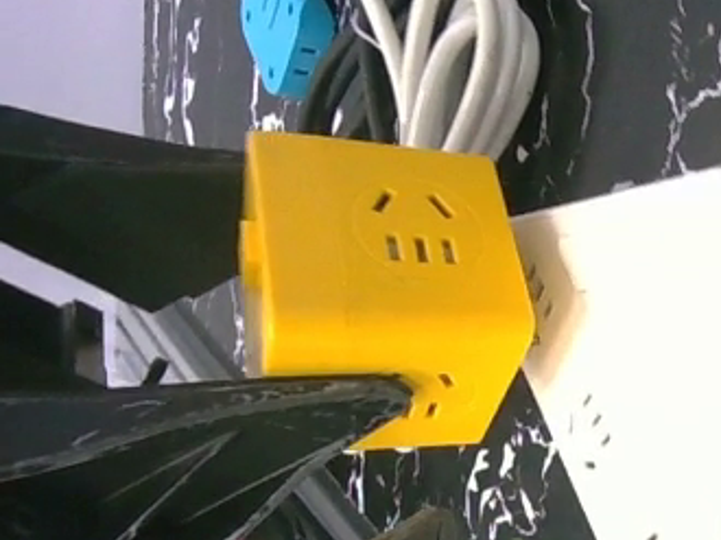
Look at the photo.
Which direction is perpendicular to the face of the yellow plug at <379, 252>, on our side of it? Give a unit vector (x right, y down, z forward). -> (0.14, -0.60, -0.79)
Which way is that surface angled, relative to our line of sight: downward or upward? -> Up
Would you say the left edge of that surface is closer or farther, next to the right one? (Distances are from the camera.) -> Closer
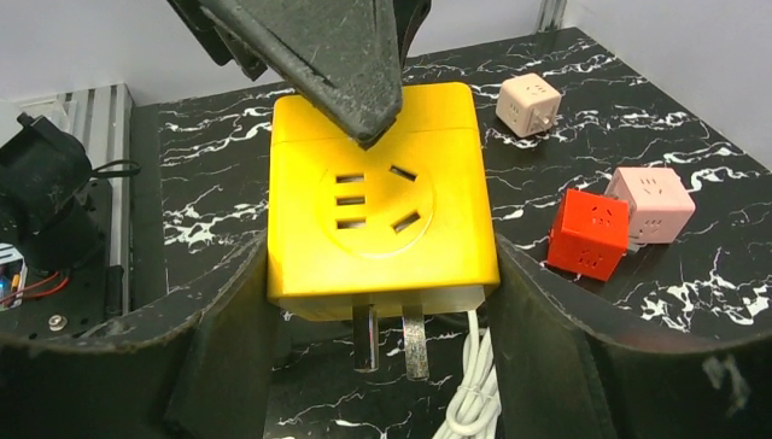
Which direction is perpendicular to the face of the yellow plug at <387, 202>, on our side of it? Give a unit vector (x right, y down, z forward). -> (-0.06, -0.30, -0.95)
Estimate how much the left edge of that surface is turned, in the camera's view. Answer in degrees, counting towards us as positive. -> -3
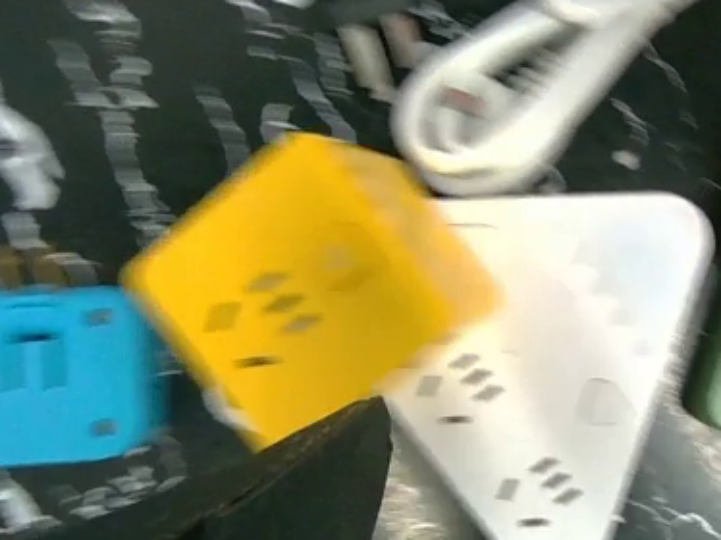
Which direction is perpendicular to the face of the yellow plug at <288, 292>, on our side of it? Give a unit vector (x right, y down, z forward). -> (-0.36, 0.06, -0.93)
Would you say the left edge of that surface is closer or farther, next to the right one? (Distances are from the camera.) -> Farther
